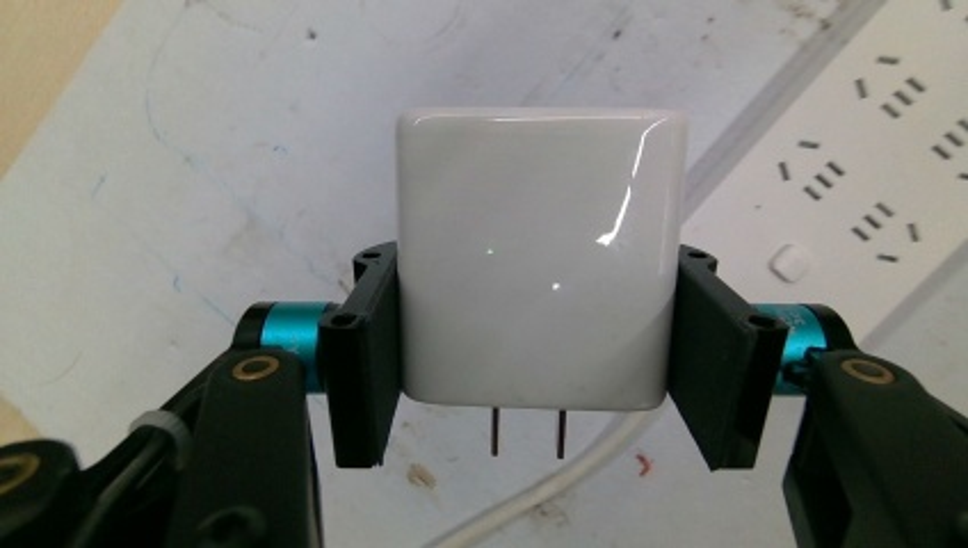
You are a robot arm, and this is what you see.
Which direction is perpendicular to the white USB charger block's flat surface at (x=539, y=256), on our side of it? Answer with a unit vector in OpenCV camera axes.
(-0.05, 0.19, -0.98)
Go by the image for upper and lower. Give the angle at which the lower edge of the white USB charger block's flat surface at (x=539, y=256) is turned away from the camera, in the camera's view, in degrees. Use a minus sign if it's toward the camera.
9
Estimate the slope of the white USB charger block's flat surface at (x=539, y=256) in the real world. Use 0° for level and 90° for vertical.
8°
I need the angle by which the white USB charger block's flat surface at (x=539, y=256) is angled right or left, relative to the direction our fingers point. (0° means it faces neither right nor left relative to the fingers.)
Left by 3°
